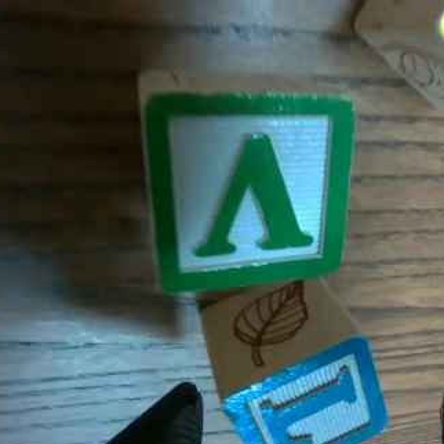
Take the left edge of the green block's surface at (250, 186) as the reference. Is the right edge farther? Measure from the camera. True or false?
True
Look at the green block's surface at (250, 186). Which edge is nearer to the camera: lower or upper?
Upper
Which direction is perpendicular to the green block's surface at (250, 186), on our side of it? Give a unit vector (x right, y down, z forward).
x=0.16, y=0.36, z=-0.92
